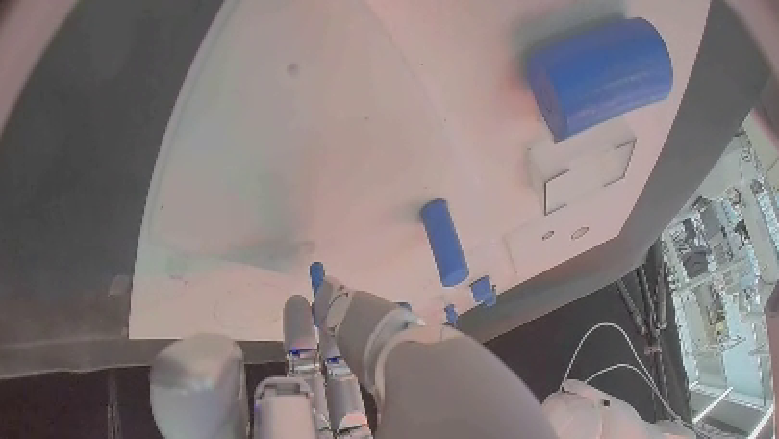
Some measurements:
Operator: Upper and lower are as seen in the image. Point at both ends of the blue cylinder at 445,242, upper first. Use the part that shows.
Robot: 430,201 and 459,283
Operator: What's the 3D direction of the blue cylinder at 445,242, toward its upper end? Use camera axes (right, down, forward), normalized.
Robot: (-0.29, -0.77, 0.57)
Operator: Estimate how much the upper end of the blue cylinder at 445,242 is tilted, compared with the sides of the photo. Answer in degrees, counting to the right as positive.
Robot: -19
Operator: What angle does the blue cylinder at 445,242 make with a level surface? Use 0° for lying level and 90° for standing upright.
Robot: 88°
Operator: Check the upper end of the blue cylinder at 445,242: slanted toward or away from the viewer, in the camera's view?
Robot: away
